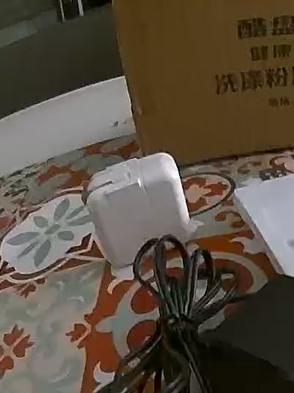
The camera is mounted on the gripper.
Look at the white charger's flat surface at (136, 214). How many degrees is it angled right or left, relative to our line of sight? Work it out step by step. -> Normal (right, down, forward): (0.12, 0.45, -0.89)
Result: 7° right
